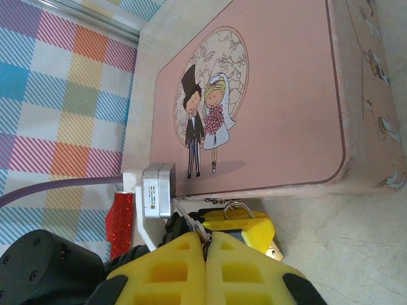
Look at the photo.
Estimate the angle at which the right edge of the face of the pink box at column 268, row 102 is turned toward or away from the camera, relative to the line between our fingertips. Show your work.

Normal (right, down, forward): (-0.82, -0.16, -0.55)
Line between the fingertips: (1.00, -0.01, 0.00)
Result: Toward the camera by 54 deg.

